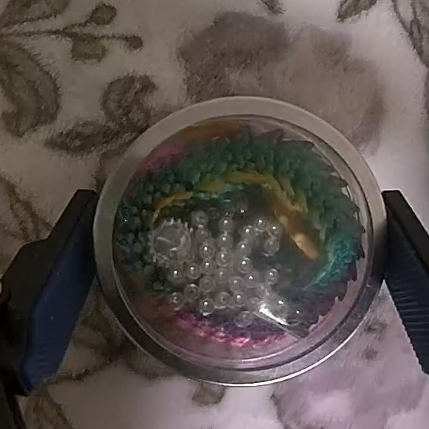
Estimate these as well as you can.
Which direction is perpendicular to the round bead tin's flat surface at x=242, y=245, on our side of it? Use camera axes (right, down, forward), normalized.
[0.03, 0.03, -1.00]
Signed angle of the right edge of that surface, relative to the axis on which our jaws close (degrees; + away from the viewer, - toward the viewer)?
3
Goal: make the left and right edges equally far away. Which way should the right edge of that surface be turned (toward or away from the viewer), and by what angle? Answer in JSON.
{"turn": "toward", "degrees": 5}
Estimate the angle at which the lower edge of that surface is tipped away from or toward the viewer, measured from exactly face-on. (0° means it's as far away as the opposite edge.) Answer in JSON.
{"direction": "away", "degrees": 5}
